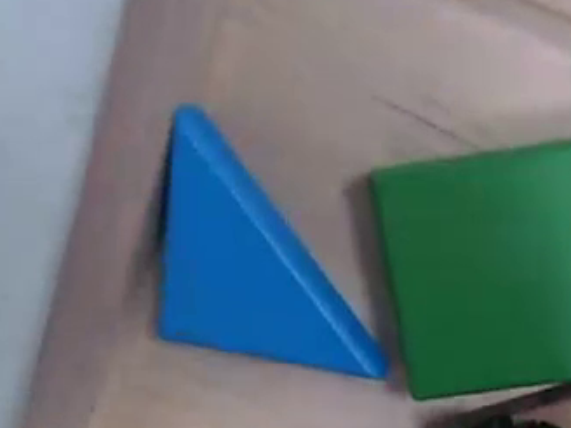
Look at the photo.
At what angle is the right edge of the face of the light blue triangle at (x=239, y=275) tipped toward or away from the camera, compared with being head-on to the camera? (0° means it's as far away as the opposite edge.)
23° toward the camera.

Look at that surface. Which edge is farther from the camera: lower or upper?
The lower edge.

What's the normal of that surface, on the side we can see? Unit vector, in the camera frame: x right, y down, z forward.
[-0.34, 0.13, -0.93]

